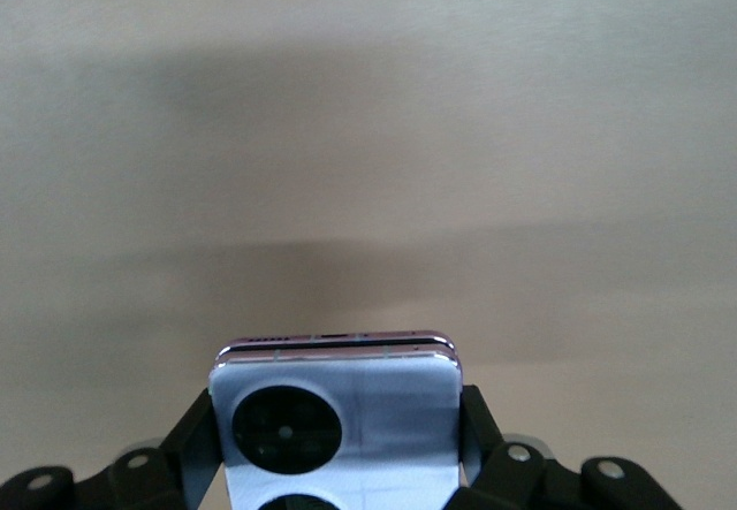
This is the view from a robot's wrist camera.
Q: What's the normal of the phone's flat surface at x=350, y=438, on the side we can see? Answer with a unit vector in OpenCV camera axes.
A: (0.04, 0.30, -0.95)
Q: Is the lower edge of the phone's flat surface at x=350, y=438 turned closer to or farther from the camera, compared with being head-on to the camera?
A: Farther
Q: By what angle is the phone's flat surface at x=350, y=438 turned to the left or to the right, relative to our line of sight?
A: 0 degrees
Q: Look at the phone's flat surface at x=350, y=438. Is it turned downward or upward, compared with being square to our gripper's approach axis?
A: Down
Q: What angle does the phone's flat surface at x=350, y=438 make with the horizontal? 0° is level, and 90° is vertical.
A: 9 degrees
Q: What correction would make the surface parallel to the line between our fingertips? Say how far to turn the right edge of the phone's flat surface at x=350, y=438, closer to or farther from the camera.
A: Turn it 2 degrees closer to the camera
